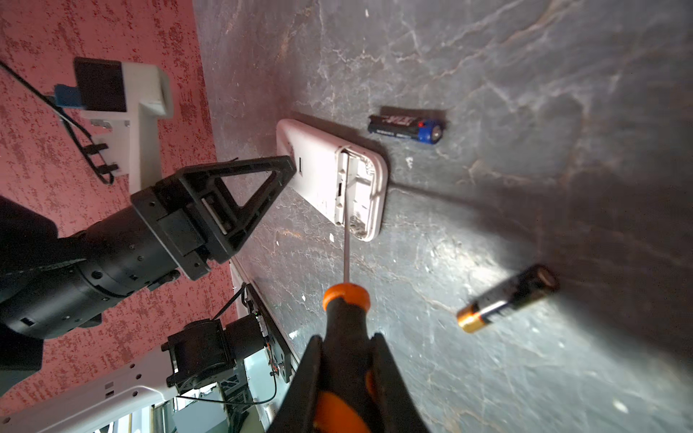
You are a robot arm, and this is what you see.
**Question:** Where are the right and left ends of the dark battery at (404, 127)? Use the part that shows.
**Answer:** (442, 133) and (368, 122)

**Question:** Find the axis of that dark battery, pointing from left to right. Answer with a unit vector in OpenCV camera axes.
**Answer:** [0.60, 0.36, -0.72]

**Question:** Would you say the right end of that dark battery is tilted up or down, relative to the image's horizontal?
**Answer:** down

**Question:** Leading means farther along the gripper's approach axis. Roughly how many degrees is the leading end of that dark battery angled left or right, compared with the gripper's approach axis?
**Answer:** 35 deg left

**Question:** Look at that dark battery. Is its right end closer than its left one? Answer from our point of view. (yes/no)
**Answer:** yes

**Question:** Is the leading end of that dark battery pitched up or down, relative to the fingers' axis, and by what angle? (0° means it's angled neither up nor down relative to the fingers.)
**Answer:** 2 deg down

